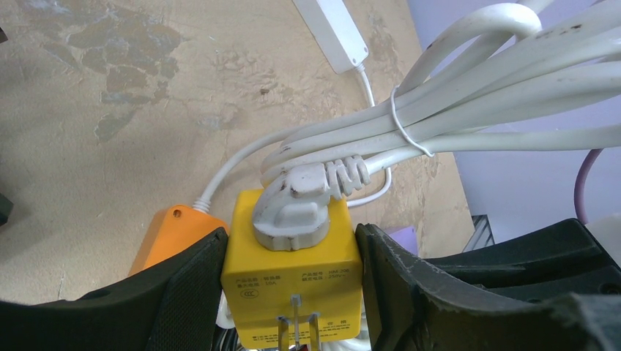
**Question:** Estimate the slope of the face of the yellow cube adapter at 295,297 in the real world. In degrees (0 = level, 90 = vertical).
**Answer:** 50 degrees

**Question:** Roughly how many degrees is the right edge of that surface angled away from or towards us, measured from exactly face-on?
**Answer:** away by 4 degrees

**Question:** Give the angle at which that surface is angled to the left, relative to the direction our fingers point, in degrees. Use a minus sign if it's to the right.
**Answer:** -5

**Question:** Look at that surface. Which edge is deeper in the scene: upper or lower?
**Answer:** lower

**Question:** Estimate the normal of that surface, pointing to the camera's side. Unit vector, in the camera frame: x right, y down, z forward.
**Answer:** [0.08, 0.43, -0.90]

